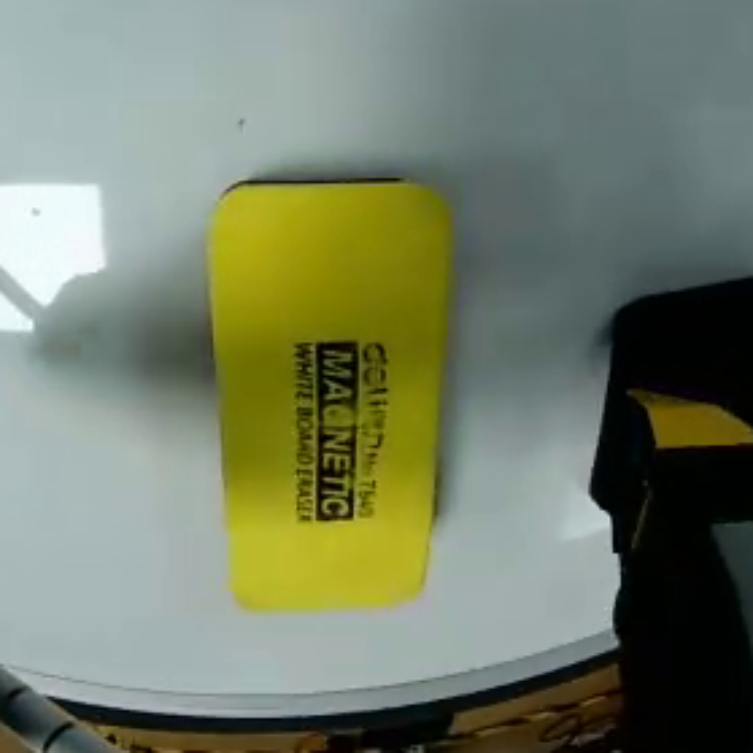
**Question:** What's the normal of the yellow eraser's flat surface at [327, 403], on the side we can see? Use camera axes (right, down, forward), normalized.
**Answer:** (0.14, 0.34, -0.93)

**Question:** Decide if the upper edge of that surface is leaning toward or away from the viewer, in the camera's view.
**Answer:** toward the viewer

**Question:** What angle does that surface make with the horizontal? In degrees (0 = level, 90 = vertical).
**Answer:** 3°

